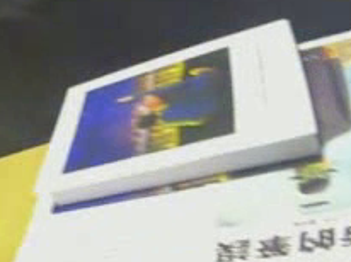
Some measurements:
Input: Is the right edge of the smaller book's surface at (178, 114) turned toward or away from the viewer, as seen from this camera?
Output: toward
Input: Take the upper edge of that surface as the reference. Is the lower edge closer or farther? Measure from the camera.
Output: closer
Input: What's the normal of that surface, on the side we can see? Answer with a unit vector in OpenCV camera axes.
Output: [-0.41, -0.70, -0.58]
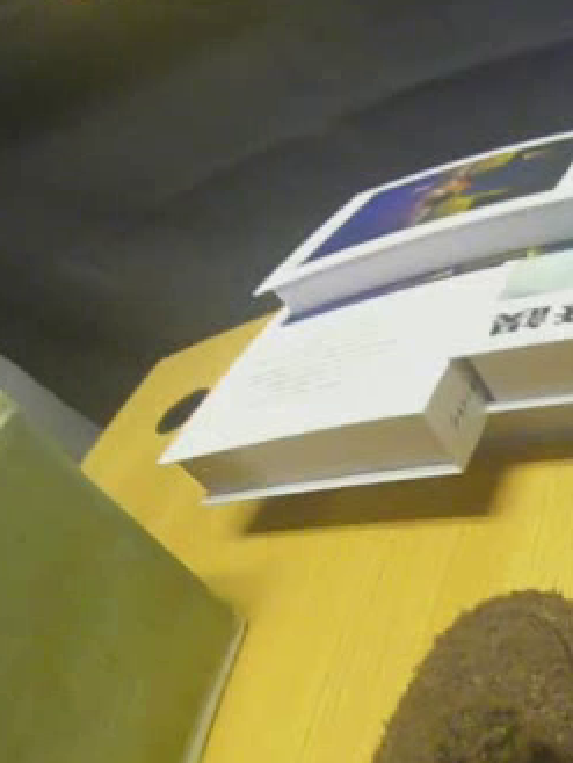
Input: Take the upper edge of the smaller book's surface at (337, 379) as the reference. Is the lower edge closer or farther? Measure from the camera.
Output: closer
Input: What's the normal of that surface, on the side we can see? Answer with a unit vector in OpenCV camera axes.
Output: [-0.60, -0.71, -0.38]
